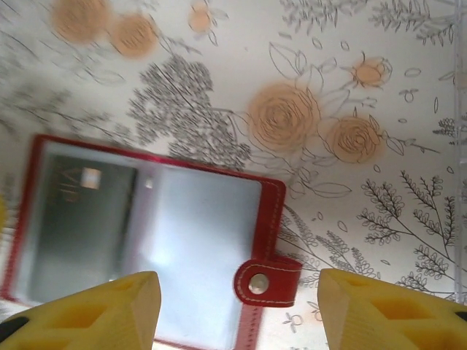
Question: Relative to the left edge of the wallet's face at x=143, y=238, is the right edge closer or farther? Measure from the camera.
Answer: Closer

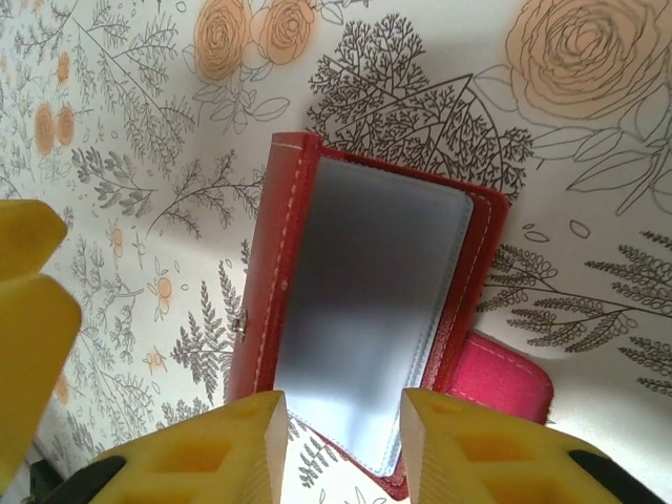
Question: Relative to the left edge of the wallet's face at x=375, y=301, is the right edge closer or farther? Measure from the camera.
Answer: Closer

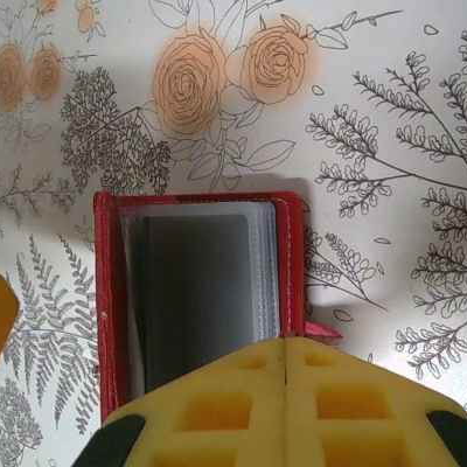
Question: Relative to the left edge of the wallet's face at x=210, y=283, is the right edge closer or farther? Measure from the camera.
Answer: Closer

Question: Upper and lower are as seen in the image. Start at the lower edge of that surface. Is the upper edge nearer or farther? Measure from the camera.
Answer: Nearer

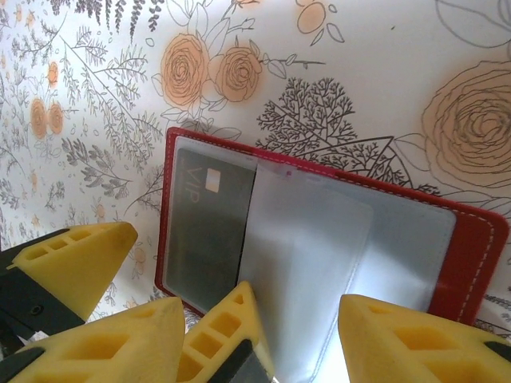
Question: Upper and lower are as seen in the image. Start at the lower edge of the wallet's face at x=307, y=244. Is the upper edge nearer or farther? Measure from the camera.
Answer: Nearer

